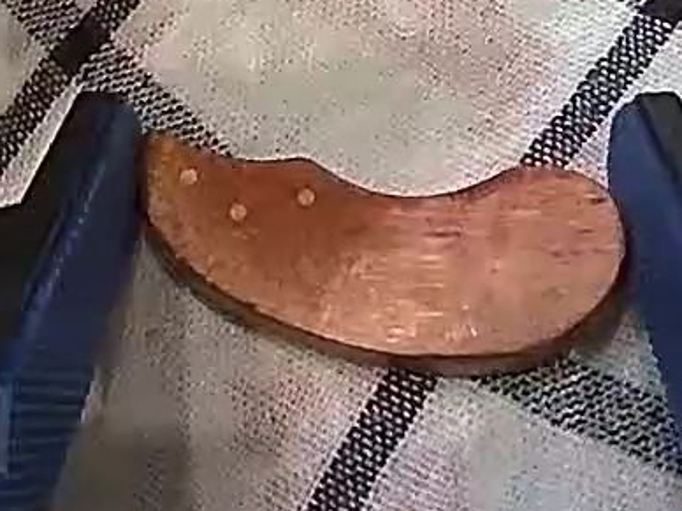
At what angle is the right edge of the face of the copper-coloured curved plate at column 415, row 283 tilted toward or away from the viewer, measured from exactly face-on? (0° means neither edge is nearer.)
Toward by 7°
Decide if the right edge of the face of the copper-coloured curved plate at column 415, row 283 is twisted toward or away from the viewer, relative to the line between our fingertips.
Toward
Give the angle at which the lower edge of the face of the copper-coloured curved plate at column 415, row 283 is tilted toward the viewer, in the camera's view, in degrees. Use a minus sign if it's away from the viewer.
6
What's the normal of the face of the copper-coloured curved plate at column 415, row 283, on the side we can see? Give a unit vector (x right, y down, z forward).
[-0.18, -0.14, -0.97]
